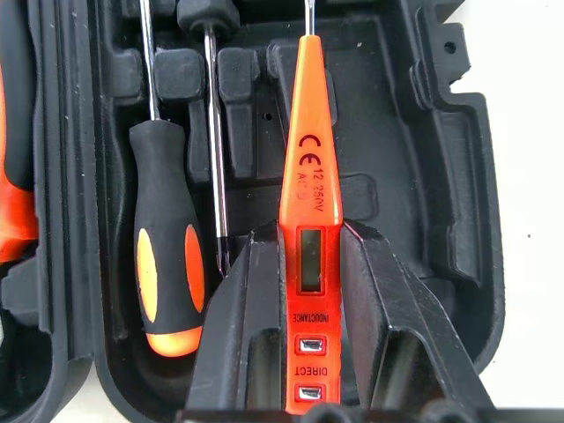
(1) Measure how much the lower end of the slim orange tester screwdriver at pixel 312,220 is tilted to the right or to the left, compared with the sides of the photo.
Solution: 0°.
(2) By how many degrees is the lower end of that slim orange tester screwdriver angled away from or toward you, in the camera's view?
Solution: Away by 5°.
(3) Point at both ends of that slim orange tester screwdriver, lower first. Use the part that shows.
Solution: 313,415 and 311,30
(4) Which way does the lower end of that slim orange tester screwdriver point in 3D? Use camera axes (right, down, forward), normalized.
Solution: [0.01, 1.00, 0.03]
